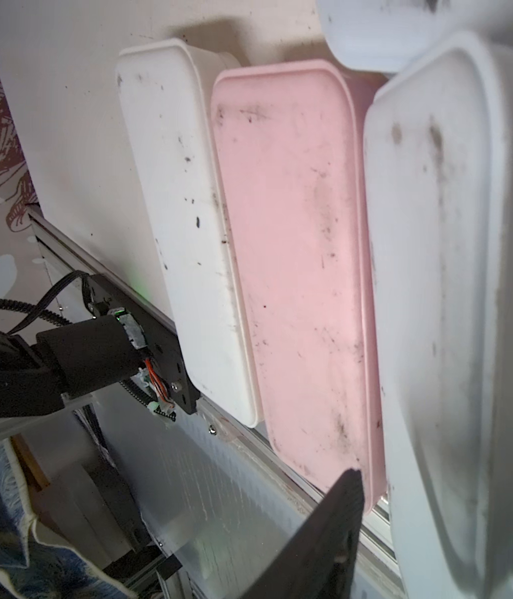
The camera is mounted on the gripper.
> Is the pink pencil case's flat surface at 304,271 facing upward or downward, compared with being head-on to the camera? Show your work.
Normal (right, down, forward): (-0.84, 0.29, -0.46)
Result: Down
